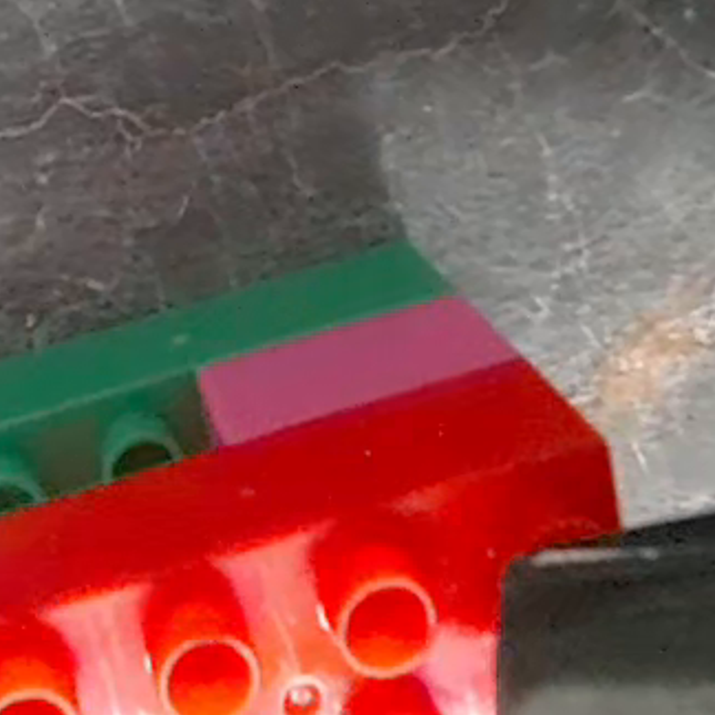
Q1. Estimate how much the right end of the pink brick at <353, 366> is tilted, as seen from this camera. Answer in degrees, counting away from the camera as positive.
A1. 8

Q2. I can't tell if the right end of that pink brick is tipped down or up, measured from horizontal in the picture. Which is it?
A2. Up

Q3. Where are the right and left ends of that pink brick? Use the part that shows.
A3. <508, 324> and <204, 408>

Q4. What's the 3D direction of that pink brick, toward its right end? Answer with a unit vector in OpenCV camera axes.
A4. (0.96, -0.26, 0.14)

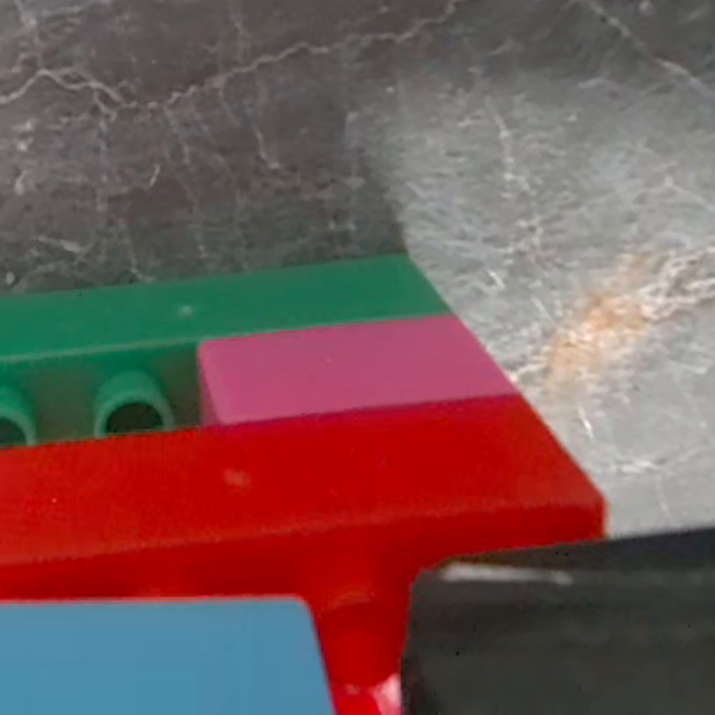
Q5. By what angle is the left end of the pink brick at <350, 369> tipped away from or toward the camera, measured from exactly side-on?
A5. Toward by 12°

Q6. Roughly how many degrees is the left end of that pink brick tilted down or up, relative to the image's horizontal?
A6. Down by 6°

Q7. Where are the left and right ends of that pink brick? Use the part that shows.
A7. <198, 384> and <510, 352>

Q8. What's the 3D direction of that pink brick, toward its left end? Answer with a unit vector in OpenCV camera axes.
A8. (-0.97, 0.11, -0.21)

